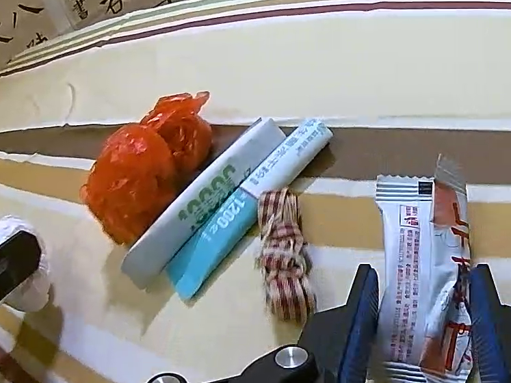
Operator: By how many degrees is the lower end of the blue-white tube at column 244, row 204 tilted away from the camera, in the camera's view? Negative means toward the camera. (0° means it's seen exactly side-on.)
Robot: -6
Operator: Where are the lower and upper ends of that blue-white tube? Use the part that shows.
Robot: column 173, row 289 and column 321, row 122
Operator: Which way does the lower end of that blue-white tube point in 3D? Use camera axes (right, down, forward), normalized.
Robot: [-0.68, 0.72, -0.14]
